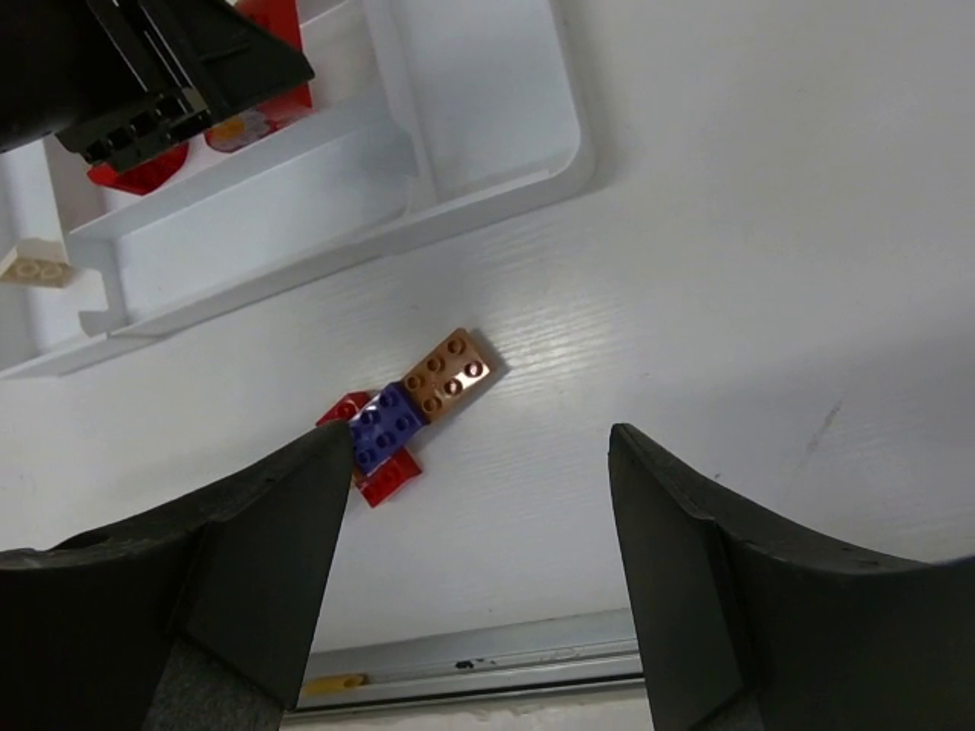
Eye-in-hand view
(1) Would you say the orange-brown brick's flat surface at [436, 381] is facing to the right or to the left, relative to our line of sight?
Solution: Left.
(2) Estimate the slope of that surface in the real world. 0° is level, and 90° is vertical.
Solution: 3°.
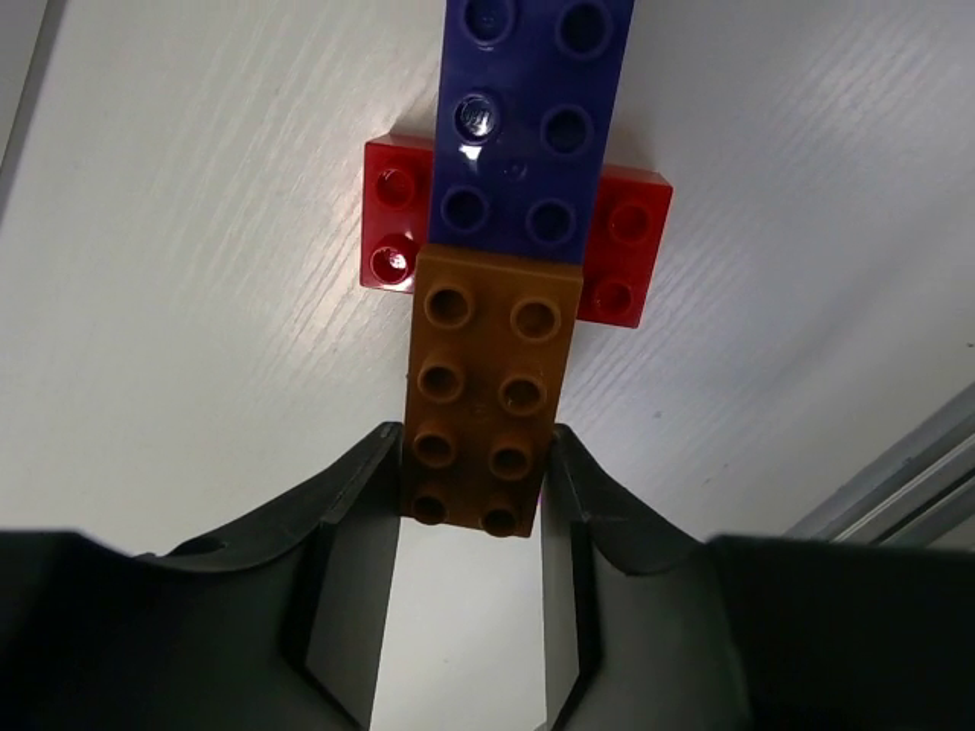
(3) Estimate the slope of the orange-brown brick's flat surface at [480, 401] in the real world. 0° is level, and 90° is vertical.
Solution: 4°.
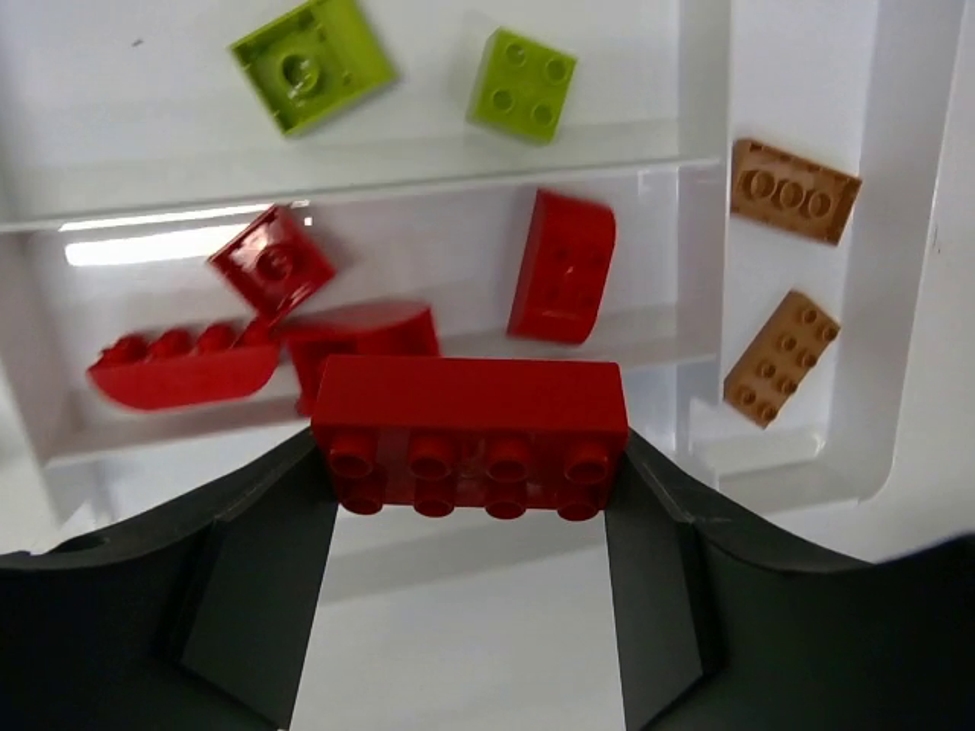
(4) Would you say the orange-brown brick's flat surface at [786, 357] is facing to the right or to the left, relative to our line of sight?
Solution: Right.
